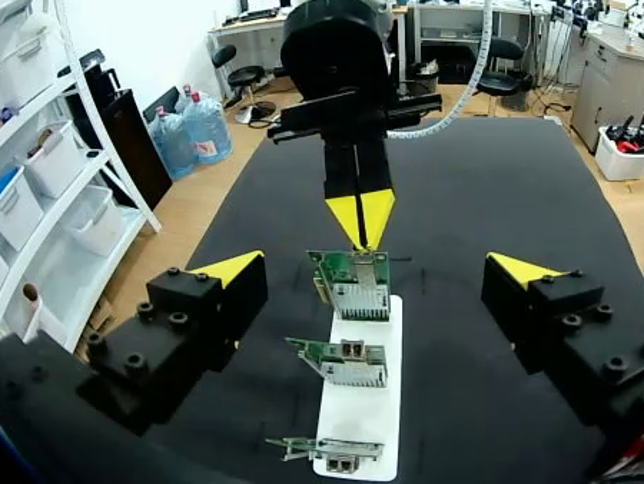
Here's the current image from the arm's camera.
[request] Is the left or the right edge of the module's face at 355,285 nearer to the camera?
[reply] the right edge
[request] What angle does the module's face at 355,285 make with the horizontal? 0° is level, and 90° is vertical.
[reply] 87°
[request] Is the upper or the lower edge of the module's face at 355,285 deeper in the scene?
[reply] the lower edge
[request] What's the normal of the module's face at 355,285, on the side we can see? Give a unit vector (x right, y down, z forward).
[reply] (-0.20, 0.77, -0.60)
